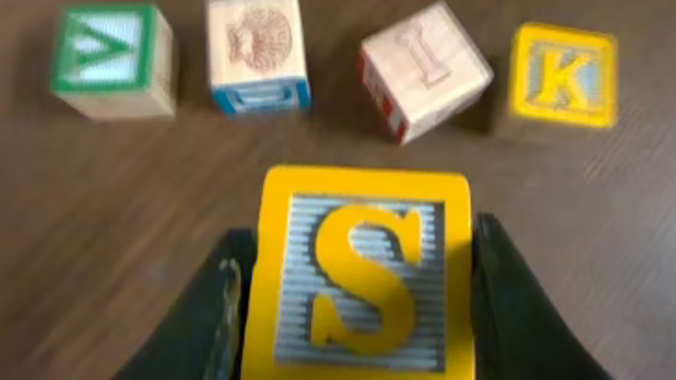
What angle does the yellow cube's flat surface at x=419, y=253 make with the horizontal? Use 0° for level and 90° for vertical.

7°

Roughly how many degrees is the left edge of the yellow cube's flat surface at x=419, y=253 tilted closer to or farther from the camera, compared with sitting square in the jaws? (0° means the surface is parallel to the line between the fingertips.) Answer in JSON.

{"direction": "none", "degrees": 0}

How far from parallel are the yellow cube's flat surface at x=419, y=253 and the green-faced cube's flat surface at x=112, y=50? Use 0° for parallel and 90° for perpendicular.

9°

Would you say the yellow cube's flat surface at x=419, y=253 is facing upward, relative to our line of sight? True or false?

true

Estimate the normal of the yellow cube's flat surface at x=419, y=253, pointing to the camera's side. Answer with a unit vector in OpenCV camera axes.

x=-0.01, y=-0.27, z=-0.96

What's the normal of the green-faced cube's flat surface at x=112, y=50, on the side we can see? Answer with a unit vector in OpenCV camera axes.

x=0.00, y=-0.11, z=-0.99

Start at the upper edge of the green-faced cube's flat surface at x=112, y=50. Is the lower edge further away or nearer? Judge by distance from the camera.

nearer

